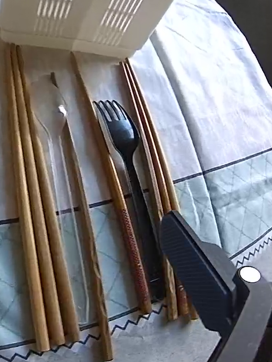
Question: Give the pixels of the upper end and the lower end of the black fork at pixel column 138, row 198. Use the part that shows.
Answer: column 112, row 96 and column 157, row 300

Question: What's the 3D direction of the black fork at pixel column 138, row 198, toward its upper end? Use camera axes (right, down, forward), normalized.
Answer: (-0.24, -0.96, 0.11)

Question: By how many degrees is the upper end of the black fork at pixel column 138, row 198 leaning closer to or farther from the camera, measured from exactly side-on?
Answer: 3 degrees farther

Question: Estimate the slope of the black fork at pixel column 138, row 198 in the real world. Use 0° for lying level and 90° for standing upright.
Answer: 5 degrees

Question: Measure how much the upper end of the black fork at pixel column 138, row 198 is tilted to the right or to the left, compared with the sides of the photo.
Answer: 13 degrees left

